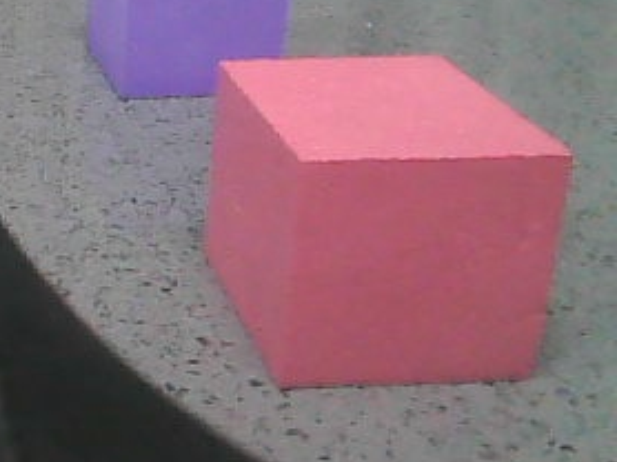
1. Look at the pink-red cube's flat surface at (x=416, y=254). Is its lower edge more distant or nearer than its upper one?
more distant
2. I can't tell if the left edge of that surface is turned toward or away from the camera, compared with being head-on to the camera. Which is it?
toward
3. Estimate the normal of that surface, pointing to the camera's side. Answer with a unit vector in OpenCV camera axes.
x=0.30, y=0.49, z=-0.82
